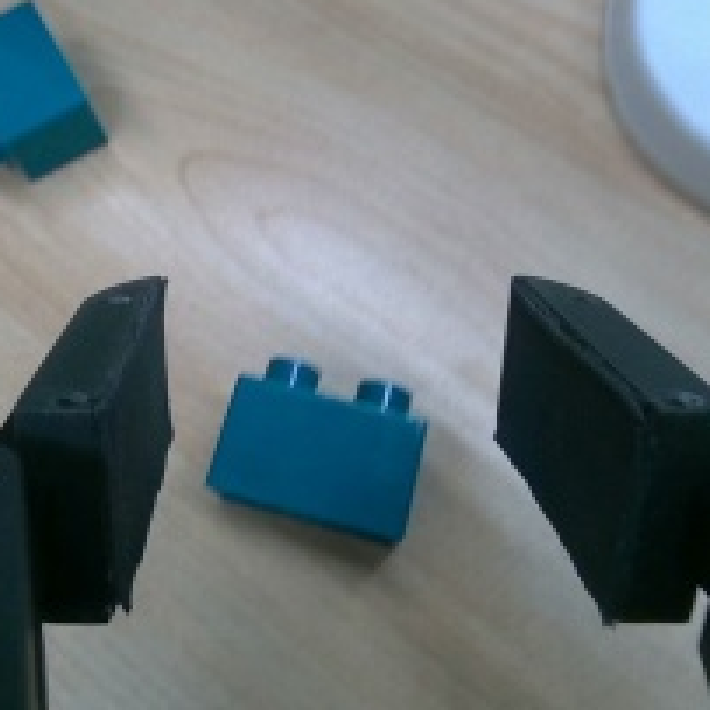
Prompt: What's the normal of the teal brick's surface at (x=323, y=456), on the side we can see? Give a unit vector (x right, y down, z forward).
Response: x=0.01, y=-0.22, z=-0.98

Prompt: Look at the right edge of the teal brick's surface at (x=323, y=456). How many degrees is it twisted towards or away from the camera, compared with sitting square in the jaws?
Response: 5 deg towards

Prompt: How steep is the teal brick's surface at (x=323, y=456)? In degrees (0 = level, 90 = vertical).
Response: 5 deg

